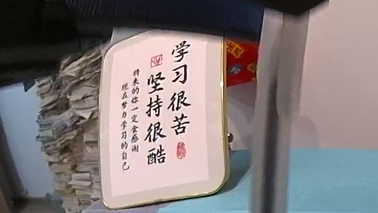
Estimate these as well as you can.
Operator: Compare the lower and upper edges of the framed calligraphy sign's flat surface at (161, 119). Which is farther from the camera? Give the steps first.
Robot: Normal (right, down, forward): (-0.46, -0.23, -0.86)
Result: upper
